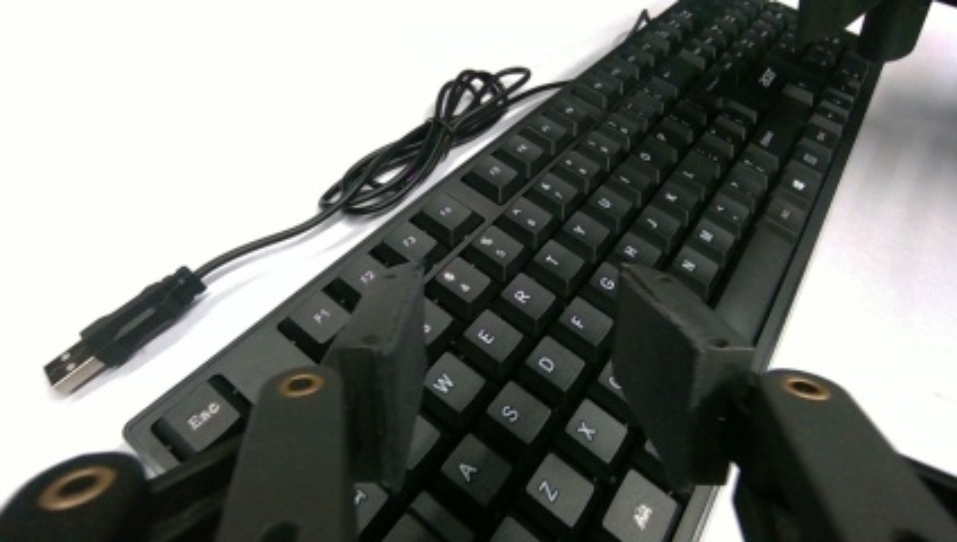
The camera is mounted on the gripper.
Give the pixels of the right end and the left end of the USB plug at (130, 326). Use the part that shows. (196, 275) and (52, 386)
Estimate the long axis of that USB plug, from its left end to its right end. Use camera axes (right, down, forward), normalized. [0.61, -0.66, 0.44]
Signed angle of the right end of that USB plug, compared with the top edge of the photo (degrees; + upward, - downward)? 38
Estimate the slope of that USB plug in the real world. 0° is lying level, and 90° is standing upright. 7°
